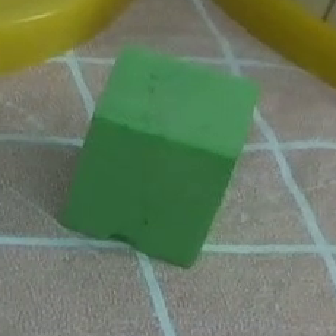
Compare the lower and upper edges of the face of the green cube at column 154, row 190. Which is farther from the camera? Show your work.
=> Normal (right, down, forward): [-0.14, 0.52, -0.84]
Result: Lower.
